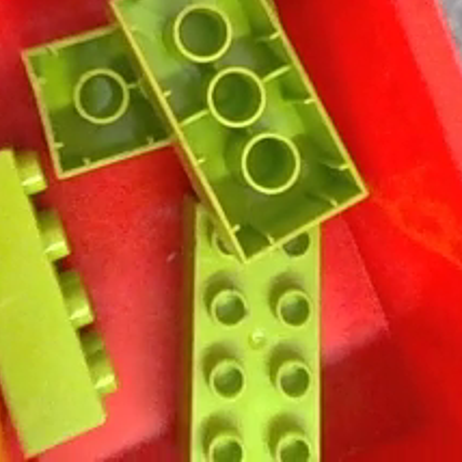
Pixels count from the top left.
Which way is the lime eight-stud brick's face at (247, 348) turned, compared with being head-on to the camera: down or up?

down

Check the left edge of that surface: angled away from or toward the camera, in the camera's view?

toward

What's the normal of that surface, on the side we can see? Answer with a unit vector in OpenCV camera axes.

x=0.23, y=0.15, z=-0.96

